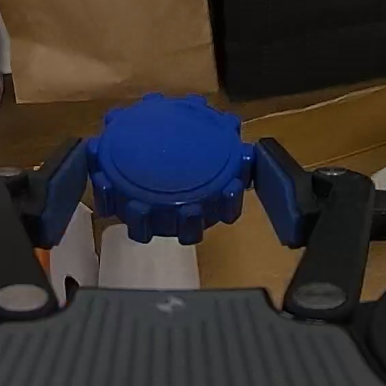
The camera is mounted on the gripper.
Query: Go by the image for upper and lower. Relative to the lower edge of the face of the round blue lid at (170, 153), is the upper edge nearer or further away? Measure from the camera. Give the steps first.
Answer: Normal (right, down, forward): (-0.01, -0.58, -0.82)
Result: Further away.
